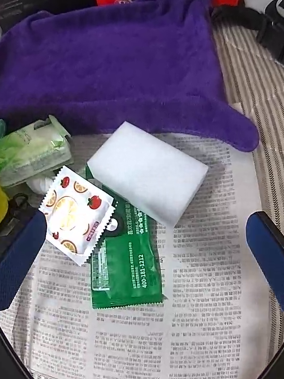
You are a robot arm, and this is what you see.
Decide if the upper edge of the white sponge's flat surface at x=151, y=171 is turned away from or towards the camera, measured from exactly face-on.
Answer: away from the camera
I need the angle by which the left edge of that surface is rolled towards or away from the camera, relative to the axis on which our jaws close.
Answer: away from the camera by 5°
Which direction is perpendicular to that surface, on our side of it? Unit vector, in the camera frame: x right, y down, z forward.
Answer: [-0.10, -0.30, -0.95]
